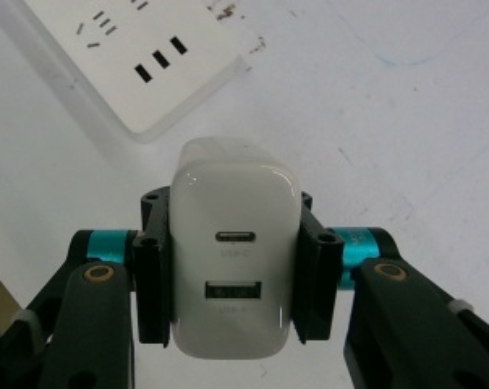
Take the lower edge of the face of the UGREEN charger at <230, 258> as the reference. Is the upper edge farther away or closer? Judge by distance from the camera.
closer

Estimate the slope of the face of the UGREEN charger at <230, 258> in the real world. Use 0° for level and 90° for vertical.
16 degrees

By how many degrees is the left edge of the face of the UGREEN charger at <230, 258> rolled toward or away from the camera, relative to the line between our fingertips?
away from the camera by 1 degree

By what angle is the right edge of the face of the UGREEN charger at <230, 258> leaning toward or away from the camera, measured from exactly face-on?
away from the camera by 7 degrees

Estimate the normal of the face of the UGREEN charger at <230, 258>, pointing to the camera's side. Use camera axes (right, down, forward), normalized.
[0.15, 0.23, -0.96]

